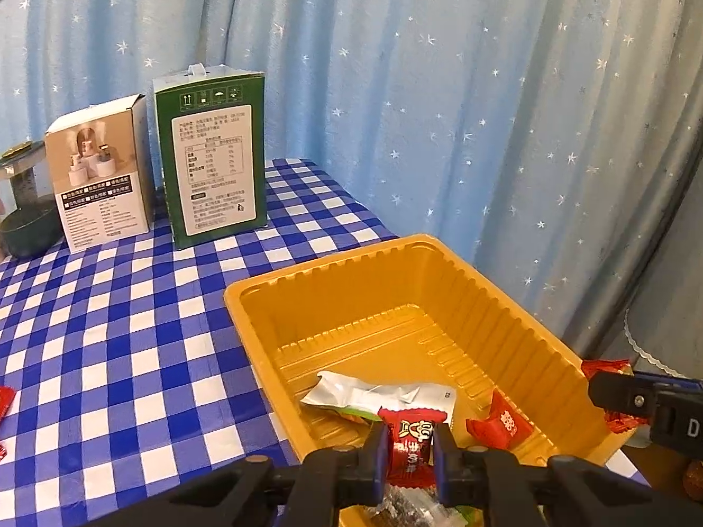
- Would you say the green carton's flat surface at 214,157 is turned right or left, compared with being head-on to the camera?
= Right.
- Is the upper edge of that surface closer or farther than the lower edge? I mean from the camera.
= Closer.
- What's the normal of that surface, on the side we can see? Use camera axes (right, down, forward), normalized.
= x=0.46, y=0.50, z=-0.74
